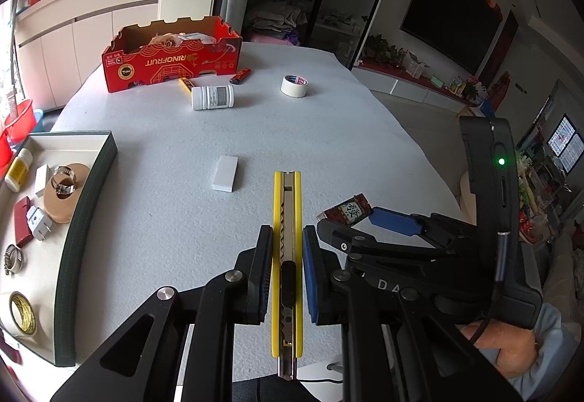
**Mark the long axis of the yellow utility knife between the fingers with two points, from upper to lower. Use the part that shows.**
x=288, y=171 and x=287, y=379

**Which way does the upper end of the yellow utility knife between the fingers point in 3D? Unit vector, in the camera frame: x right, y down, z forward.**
(-0.01, -0.92, 0.39)

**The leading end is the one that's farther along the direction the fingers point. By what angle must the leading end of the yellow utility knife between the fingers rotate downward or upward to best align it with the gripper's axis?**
turn it 45 degrees down

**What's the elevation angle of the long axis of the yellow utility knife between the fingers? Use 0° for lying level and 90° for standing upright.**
11 degrees

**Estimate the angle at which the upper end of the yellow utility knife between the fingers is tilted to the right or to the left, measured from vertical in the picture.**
0 degrees

